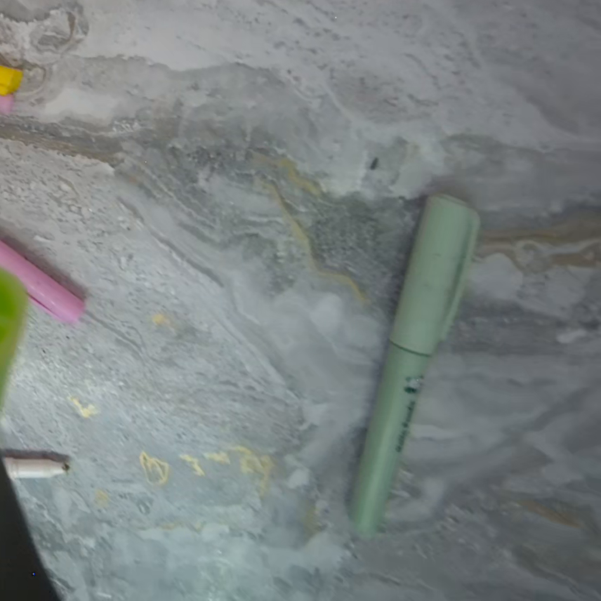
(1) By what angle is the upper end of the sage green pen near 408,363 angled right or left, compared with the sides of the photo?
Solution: Right by 17 deg
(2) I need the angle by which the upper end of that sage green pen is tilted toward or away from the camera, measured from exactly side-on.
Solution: Toward the camera by 20 deg
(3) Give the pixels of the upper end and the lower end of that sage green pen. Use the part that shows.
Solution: 459,198 and 356,532
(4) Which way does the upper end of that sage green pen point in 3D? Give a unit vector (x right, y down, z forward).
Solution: x=0.26, y=-0.92, z=-0.29
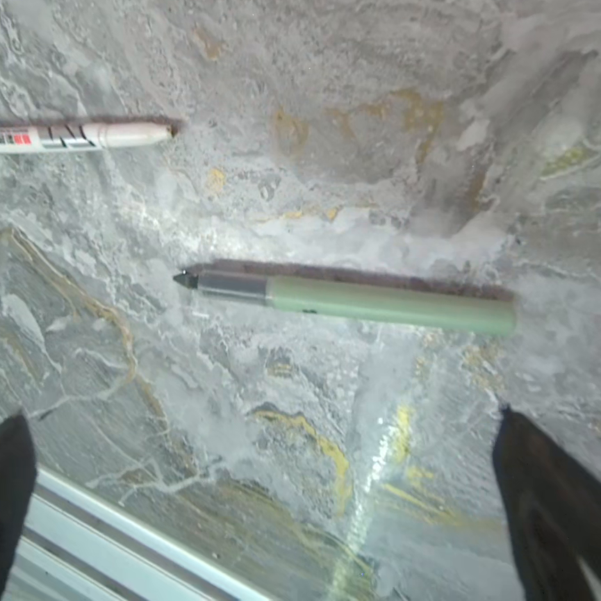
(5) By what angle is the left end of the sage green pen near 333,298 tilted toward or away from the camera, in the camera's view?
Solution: Away from the camera by 6 deg
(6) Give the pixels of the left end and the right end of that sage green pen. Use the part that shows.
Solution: 174,277 and 515,322
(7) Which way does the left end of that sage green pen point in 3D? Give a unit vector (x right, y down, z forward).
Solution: x=-0.98, y=-0.11, z=0.16
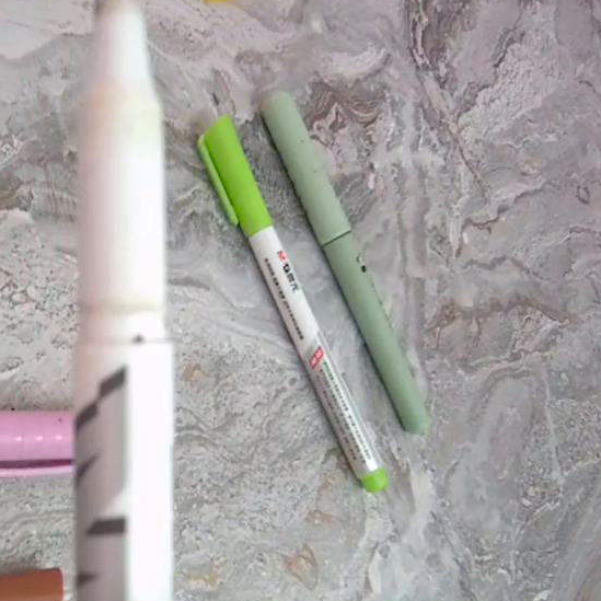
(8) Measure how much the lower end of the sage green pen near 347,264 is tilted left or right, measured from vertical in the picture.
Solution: Right by 24 deg
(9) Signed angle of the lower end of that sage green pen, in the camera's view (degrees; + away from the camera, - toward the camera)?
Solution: 2
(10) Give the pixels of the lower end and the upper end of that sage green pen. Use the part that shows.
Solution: 422,432 and 271,94
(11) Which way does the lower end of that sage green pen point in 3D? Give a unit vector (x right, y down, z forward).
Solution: x=0.44, y=0.90, z=0.04
